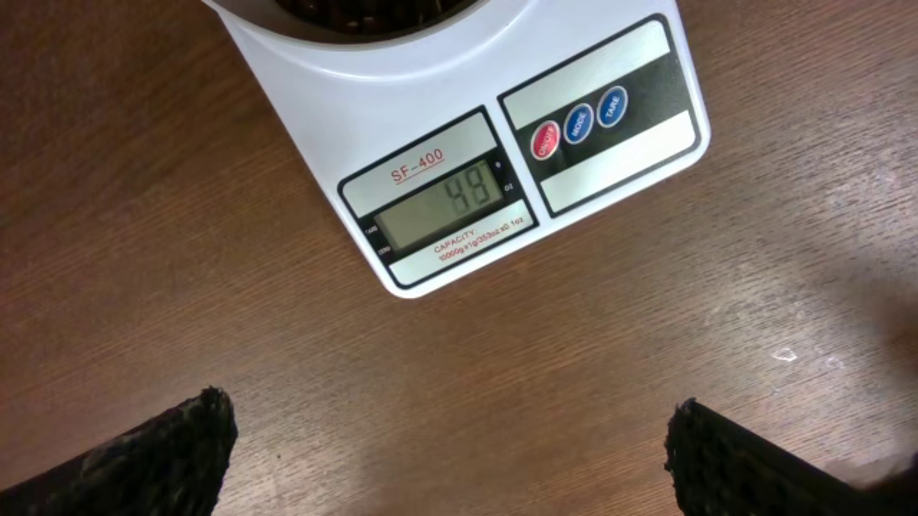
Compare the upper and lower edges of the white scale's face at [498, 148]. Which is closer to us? Upper
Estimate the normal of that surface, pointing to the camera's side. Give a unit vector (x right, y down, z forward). [0.03, 0.36, -0.93]
